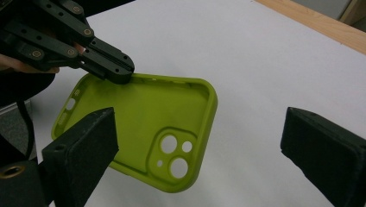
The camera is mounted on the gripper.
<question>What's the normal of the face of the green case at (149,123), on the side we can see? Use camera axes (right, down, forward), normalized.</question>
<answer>x=-0.42, y=-0.38, z=-0.83</answer>
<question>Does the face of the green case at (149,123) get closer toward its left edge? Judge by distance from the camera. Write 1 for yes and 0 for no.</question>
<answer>0</answer>
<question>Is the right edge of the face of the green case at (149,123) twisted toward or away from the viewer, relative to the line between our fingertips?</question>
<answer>toward the viewer</answer>
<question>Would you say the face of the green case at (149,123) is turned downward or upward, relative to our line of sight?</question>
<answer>upward</answer>
